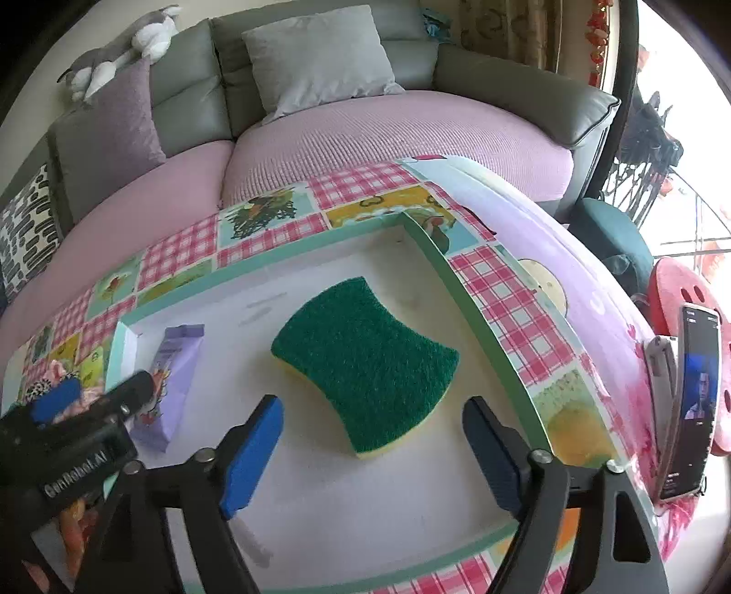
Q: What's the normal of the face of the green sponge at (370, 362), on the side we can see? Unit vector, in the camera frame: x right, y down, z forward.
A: x=-0.11, y=-0.59, z=-0.80
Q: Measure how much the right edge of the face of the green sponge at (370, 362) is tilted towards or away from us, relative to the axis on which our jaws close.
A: 6° towards us
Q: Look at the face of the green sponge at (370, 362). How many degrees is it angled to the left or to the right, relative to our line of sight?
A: 6° to the left
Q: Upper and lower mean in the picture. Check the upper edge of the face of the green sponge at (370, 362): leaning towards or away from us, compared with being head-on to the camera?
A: away from us
